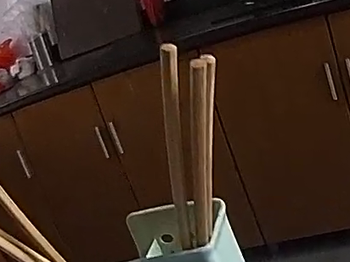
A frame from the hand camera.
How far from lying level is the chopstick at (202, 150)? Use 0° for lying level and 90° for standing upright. 64°
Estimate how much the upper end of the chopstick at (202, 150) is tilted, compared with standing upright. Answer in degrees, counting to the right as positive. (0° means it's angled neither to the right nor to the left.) 16
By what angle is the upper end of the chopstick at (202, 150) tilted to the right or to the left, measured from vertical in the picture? left by 1°
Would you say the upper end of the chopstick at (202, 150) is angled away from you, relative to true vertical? no
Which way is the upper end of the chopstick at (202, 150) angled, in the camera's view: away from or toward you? toward
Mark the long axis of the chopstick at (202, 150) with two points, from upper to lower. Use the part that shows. (203, 54) and (205, 246)
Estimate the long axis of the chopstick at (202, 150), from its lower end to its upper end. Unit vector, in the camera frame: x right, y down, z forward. [-0.03, -0.83, -0.56]
